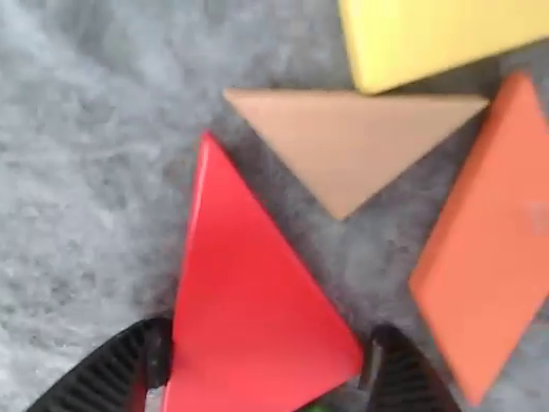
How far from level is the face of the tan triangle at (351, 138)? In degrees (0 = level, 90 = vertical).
3°
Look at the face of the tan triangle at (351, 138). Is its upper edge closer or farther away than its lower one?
Closer
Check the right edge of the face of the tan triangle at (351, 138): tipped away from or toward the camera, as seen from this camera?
Away
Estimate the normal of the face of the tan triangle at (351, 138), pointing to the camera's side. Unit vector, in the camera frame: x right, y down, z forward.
(0.11, 0.35, -0.93)
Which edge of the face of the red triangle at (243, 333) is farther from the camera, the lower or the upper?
Lower
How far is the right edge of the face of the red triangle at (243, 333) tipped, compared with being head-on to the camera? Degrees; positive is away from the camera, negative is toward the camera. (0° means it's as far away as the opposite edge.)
6
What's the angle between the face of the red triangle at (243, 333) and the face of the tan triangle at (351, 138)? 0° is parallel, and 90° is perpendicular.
2°
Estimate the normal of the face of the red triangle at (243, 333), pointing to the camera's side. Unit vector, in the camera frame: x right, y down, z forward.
(0.14, 0.34, -0.93)
